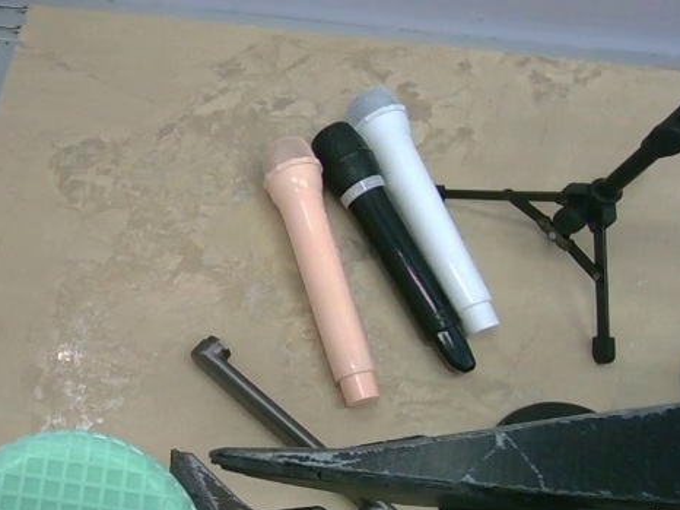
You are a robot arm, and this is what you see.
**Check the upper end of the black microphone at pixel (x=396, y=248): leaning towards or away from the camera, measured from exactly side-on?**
Away from the camera.

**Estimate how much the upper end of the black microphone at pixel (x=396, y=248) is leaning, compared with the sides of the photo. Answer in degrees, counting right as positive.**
-29

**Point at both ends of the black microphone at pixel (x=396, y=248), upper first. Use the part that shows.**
(x=327, y=126) and (x=465, y=372)

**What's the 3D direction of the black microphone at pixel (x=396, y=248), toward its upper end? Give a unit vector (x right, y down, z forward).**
[-0.45, -0.85, 0.27]

